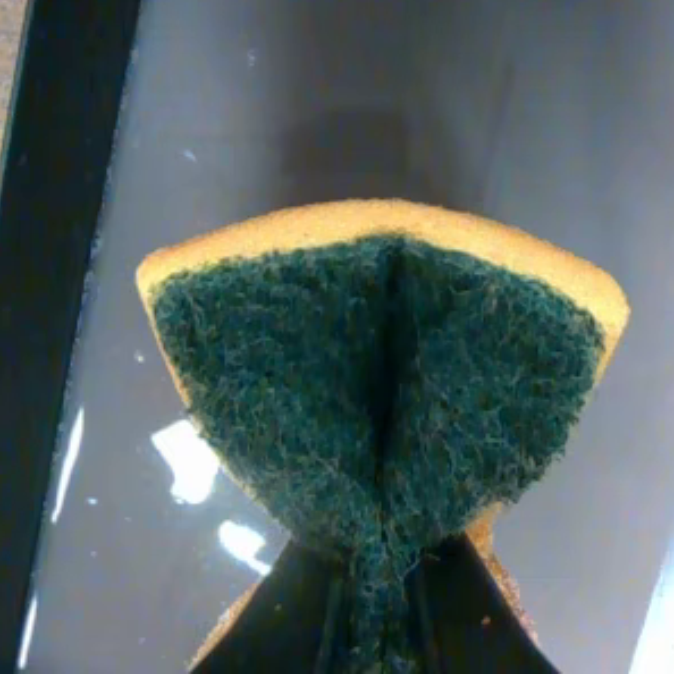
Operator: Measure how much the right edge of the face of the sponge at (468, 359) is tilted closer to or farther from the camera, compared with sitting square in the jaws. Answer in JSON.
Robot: {"direction": "closer", "degrees": 2}
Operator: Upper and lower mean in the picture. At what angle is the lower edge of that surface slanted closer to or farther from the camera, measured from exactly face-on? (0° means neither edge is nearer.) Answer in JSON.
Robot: {"direction": "closer", "degrees": 1}
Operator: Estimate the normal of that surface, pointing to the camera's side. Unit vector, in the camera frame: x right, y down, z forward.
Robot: (-0.09, -0.05, -0.99)
